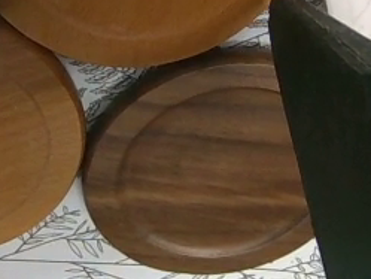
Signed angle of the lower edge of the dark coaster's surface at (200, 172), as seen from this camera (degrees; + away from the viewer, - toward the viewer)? 46
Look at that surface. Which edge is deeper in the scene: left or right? Right
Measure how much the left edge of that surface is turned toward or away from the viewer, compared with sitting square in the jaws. 6 degrees toward
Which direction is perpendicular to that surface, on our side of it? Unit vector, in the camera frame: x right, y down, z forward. x=0.17, y=0.67, z=-0.73
